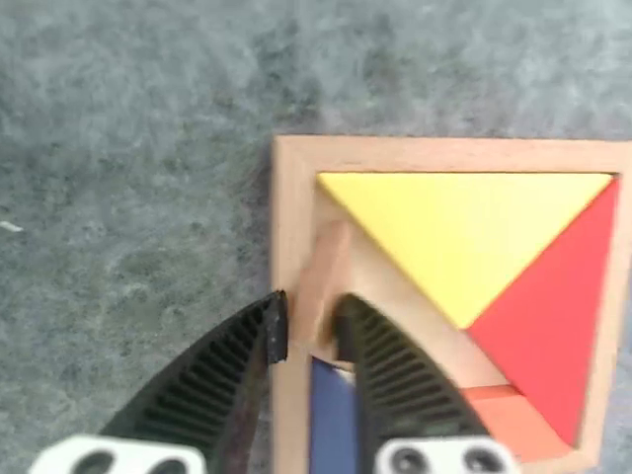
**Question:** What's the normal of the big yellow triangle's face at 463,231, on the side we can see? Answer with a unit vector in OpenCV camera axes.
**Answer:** [0.24, 0.20, -0.95]

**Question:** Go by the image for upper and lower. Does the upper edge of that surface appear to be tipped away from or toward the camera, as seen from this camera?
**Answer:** toward

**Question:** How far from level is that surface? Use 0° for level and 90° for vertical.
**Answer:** 1 degree

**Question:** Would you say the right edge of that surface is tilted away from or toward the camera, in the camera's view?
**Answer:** away

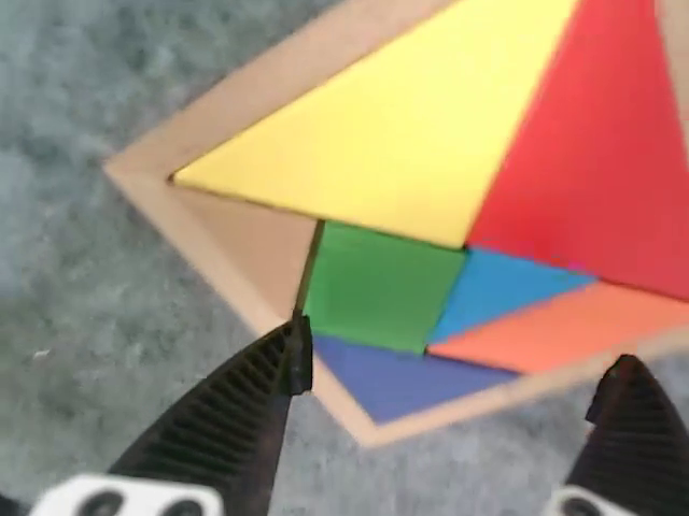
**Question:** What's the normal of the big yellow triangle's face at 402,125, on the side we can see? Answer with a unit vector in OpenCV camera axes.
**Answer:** [-0.04, 0.55, -0.83]

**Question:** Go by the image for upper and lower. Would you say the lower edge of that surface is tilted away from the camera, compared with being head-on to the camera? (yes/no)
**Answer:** yes

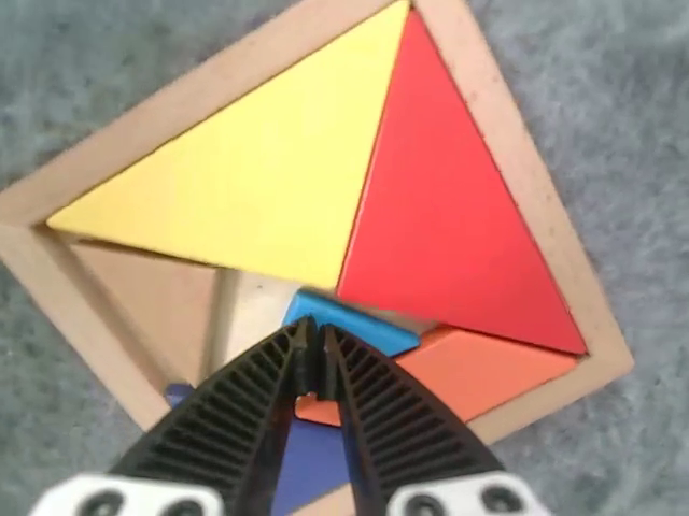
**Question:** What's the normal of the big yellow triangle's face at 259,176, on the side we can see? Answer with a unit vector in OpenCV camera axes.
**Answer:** [0.05, 0.24, -0.97]

